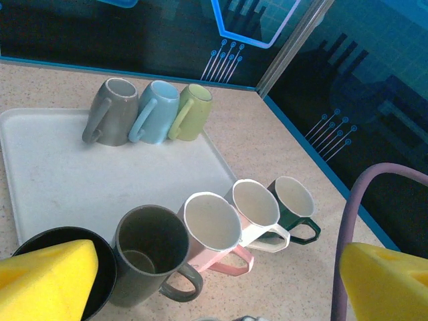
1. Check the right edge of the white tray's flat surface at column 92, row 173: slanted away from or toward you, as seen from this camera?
away
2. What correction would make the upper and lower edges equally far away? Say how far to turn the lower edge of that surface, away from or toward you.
turn it away from me by 38°
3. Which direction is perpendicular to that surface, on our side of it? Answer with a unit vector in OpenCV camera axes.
[0.45, -0.64, -0.62]
